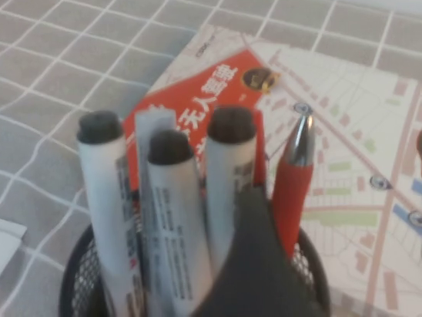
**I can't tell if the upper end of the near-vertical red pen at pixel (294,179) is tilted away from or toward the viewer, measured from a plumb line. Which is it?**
Away

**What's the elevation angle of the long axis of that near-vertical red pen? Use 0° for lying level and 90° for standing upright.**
57°

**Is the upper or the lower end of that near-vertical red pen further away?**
Lower

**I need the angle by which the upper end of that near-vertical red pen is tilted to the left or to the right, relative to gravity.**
Right by 4°

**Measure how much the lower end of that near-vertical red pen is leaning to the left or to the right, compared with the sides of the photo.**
Left by 10°

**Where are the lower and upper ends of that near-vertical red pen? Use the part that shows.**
(280,255) and (308,104)

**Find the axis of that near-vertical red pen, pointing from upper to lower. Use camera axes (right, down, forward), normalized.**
x=-0.12, y=0.93, z=0.34

